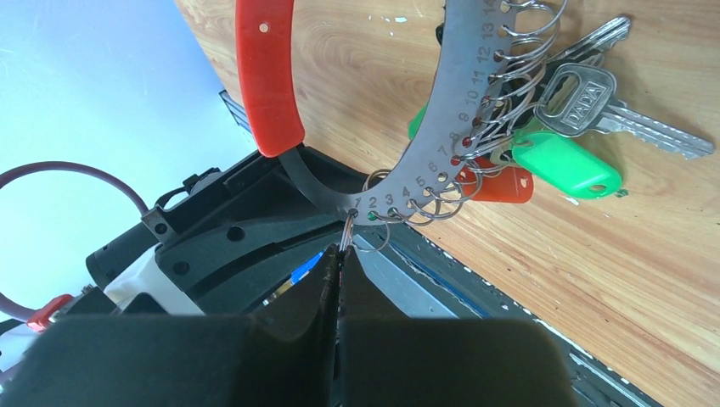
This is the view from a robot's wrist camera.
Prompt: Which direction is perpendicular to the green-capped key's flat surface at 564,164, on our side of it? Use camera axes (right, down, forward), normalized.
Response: [-0.31, 0.75, -0.58]

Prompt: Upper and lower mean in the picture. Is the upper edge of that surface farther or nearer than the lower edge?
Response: Nearer

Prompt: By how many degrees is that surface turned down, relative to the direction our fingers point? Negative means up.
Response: 2

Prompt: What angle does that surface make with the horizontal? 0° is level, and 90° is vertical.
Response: 32 deg

